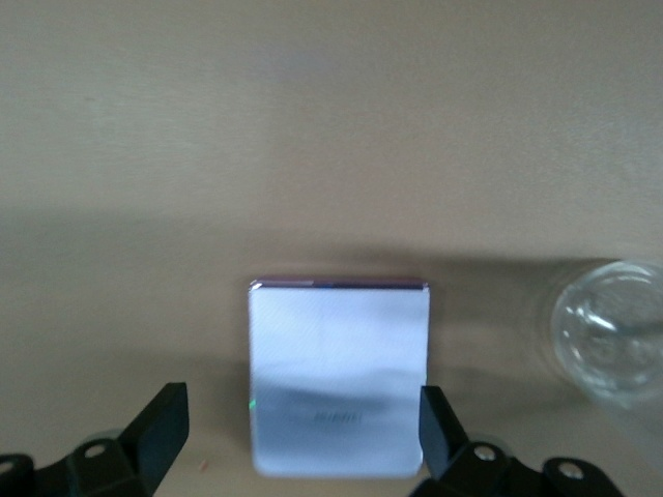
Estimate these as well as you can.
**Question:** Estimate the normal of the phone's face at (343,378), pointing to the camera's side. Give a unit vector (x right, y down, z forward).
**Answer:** [-0.03, 0.12, -0.99]

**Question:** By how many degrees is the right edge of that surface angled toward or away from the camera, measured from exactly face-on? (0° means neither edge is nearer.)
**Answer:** 0°.

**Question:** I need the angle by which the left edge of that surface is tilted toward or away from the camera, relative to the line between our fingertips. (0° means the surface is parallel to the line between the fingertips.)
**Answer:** 2° away.

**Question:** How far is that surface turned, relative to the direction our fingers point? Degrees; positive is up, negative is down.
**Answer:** 0

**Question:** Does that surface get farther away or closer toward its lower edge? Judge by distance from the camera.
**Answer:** Farther away.

